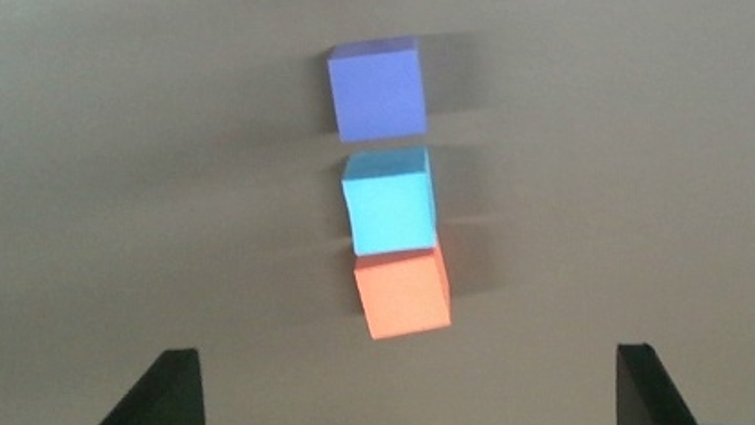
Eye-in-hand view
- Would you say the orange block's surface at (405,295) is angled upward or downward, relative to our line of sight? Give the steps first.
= Normal (right, down, forward): x=-0.06, y=0.40, z=-0.91
Result: Down
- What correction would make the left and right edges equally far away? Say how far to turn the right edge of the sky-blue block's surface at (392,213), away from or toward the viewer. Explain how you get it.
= Normal (right, down, forward): x=-0.09, y=0.44, z=-0.89
Result: Turn it 4° away from the viewer
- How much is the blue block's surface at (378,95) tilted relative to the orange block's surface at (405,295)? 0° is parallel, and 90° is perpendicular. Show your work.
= Normal (right, down, forward): x=-0.08, y=0.45, z=-0.89
Other normal: x=-0.06, y=0.40, z=-0.91
Result: 4°
